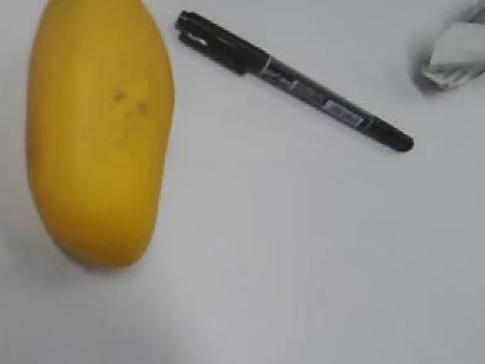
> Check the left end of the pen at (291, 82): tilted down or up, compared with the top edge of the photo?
Up.
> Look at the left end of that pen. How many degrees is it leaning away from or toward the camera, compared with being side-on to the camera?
19° toward the camera.
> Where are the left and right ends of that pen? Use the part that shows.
(177, 20) and (412, 147)
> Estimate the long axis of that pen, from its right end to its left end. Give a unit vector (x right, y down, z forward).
(-0.84, -0.44, -0.32)
